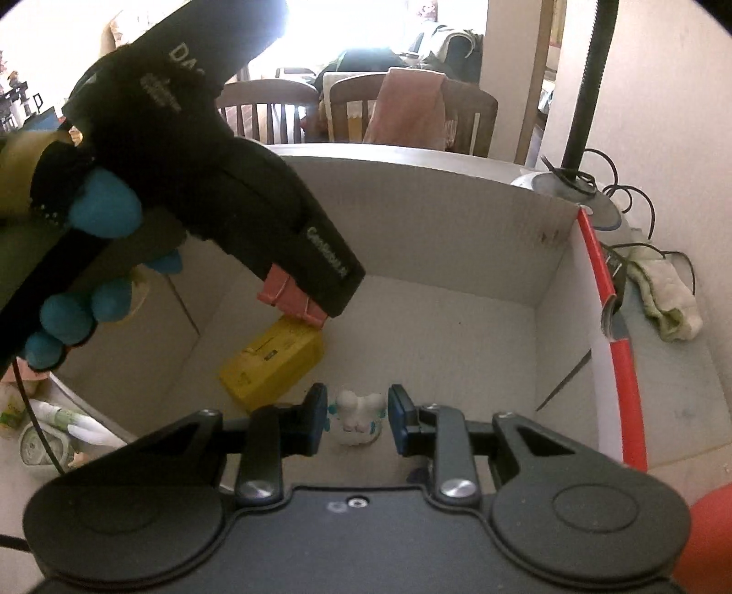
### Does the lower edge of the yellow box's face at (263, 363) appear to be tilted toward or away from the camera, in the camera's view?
toward

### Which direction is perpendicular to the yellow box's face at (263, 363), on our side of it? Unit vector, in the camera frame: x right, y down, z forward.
(0.03, -0.65, -0.76)

